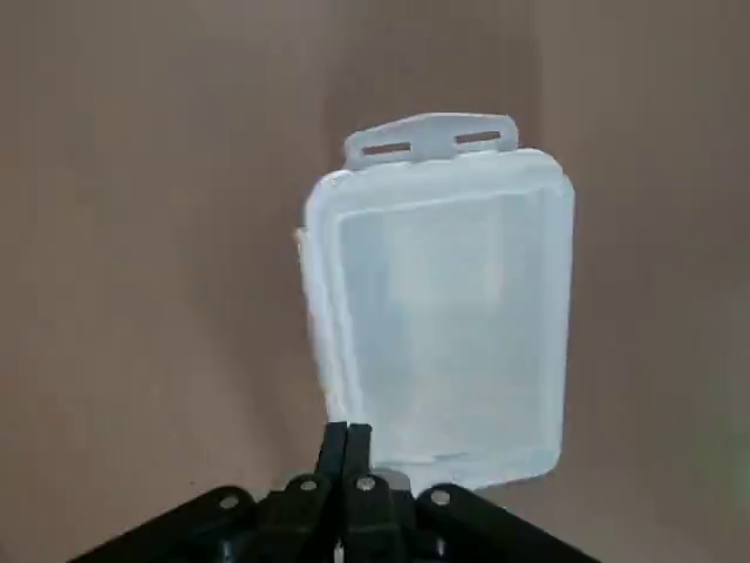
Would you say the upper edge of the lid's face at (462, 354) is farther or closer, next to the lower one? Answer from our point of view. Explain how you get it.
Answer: Normal (right, down, forward): x=0.01, y=0.42, z=-0.91
Result: closer
